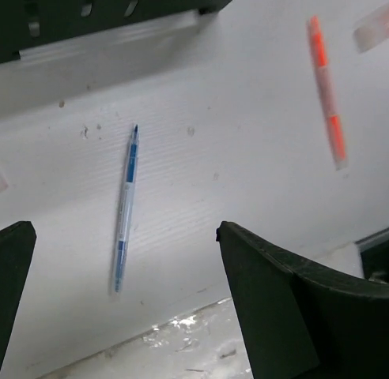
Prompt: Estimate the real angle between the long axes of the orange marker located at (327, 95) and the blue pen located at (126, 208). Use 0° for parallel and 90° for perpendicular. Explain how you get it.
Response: Ends: upper (311, 18); lower (342, 168)
Axis, lower to upper (right, down, forward): [-0.29, -0.93, -0.24]
Other ends: upper (136, 125); lower (115, 293)
Other axis, lower to upper: [0.14, -0.99, -0.06]
Result: 27°

